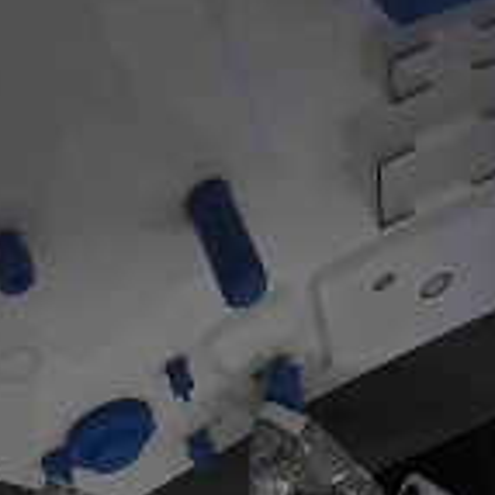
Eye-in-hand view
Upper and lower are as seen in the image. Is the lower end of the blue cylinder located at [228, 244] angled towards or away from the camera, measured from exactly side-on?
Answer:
towards
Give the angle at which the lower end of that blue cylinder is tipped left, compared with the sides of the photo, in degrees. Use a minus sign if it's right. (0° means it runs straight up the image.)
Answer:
-24
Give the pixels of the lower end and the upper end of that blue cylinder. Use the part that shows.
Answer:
[253, 303] and [200, 186]
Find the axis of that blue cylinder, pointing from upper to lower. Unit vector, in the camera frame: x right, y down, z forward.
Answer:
(0.41, 0.76, -0.50)
